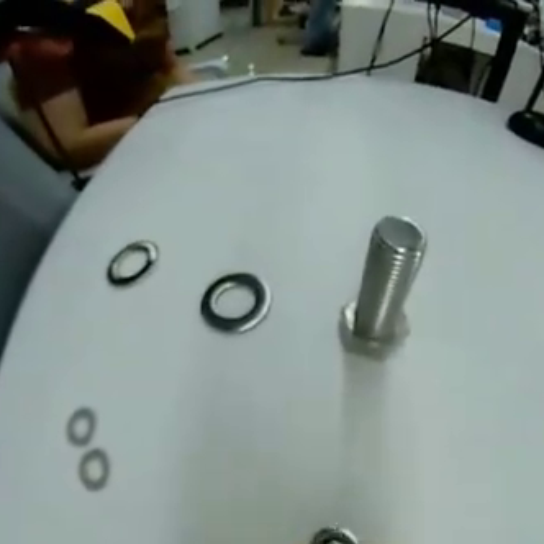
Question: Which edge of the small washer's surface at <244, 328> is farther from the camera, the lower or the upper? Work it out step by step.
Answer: Normal (right, down, forward): x=-0.09, y=-0.65, z=-0.76
Result: Upper.

